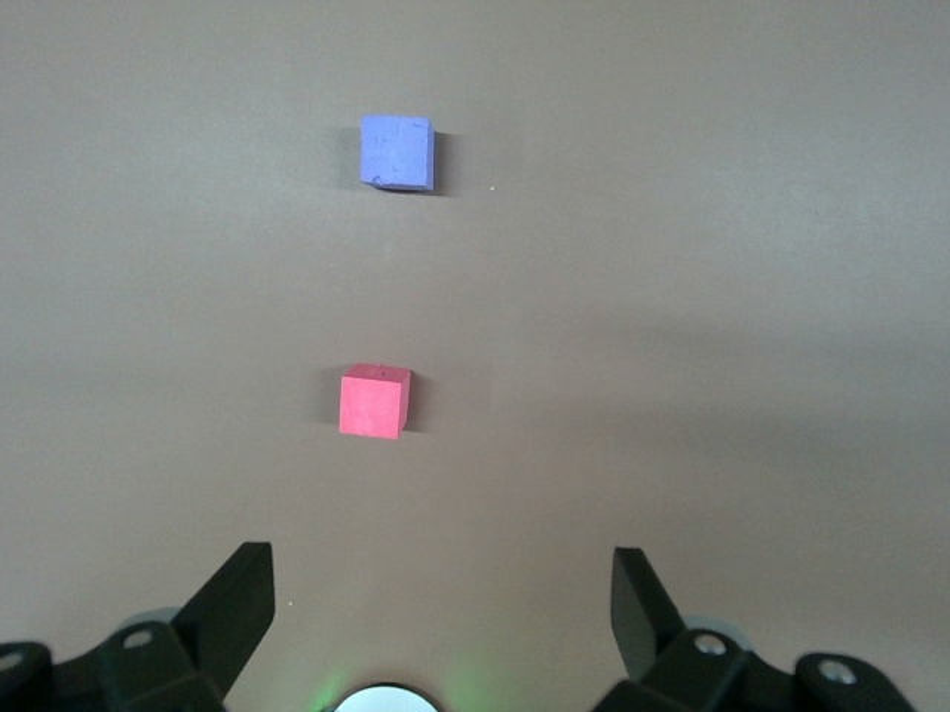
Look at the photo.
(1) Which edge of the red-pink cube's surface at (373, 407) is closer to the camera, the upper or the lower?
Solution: The upper edge
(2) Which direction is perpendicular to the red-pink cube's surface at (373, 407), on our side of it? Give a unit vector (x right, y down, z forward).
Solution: x=-0.07, y=0.21, z=-0.98
